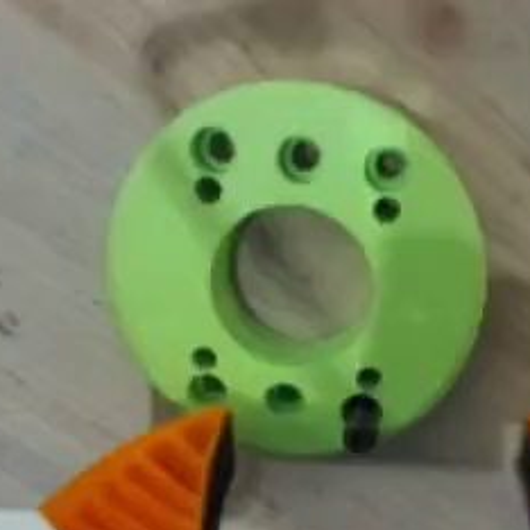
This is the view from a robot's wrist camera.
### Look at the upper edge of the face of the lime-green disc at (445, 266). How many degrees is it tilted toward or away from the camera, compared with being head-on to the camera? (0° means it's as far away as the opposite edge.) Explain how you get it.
Normal (right, down, forward): (-0.14, 0.21, -0.97)
Result: 12° toward

